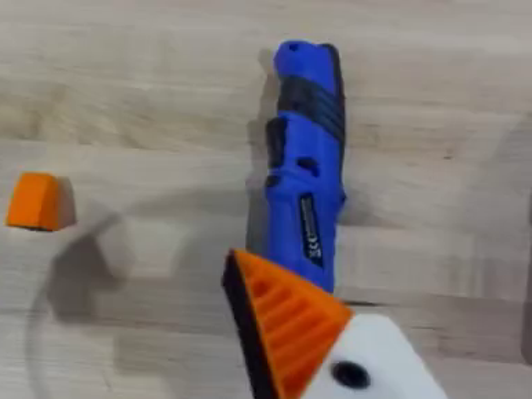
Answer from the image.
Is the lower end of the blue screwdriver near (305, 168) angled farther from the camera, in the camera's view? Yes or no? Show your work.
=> Ends: lower (297, 289); upper (314, 38)
Axis, upper to lower (right, down, forward): (-0.06, 0.98, -0.18)
Result: no
